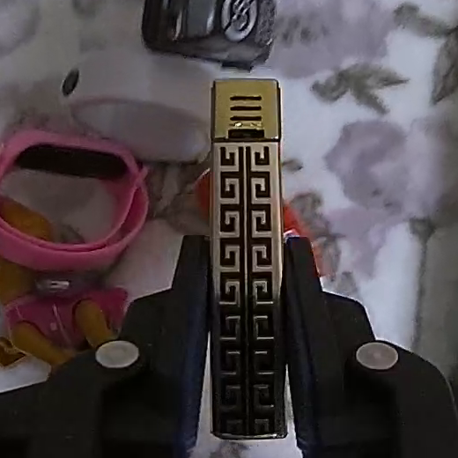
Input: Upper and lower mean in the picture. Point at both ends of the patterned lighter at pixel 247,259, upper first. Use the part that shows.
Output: 248,78 and 246,439
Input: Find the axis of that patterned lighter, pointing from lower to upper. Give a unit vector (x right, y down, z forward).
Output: (0.02, -0.98, 0.22)
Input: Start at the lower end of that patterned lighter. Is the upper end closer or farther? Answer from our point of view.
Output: Farther.
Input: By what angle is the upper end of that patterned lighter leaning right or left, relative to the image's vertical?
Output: 0°.
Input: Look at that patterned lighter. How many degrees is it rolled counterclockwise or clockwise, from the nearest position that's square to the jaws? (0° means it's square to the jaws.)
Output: Clockwise by 1°.
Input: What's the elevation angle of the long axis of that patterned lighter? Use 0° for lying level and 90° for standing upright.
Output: 3°.
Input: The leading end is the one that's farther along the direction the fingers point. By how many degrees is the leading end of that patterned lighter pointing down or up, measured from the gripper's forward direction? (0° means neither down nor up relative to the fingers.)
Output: Up by 50°.
